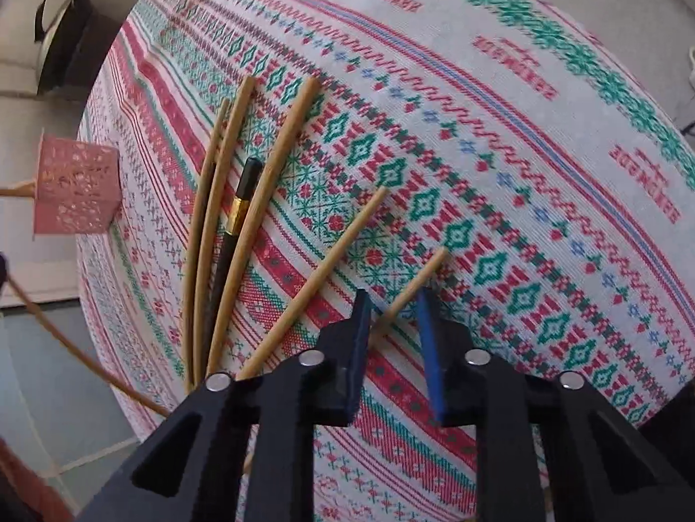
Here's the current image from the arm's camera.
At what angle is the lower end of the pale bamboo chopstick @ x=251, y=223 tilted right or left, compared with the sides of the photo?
Left by 19°.
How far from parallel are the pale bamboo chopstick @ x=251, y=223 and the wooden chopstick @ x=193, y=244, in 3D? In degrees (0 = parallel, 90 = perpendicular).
12°.
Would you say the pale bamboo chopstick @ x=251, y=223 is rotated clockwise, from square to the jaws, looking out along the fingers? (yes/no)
Yes.
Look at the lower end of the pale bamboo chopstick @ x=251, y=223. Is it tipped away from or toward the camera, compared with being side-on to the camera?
Away from the camera.
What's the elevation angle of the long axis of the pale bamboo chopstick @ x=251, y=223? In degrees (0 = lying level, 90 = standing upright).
0°.
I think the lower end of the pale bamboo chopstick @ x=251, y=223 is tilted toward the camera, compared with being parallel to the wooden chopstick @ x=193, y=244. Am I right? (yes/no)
No.
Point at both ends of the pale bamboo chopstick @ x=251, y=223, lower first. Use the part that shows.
x=211, y=375 and x=316, y=78
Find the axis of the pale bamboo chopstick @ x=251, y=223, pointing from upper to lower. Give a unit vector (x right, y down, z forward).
(-0.41, 0.85, 0.33)
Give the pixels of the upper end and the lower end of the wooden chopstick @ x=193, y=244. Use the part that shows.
x=228, y=98 and x=189, y=392
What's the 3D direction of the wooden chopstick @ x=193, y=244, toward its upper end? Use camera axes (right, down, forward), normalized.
(0.24, -0.94, -0.22)
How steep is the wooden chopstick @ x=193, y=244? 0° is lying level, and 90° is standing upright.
1°.
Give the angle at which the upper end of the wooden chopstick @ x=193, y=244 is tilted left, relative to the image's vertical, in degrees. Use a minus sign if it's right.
-7
